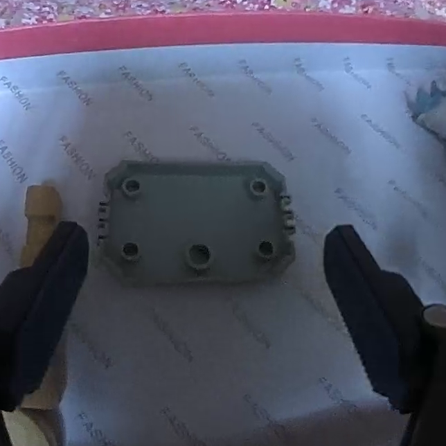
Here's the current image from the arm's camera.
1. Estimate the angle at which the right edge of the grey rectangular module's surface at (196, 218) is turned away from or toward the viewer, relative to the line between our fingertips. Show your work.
Normal (right, down, forward): (0.16, -0.30, -0.94)
Line between the fingertips: (1.00, 0.00, 0.06)
Result: away by 6 degrees
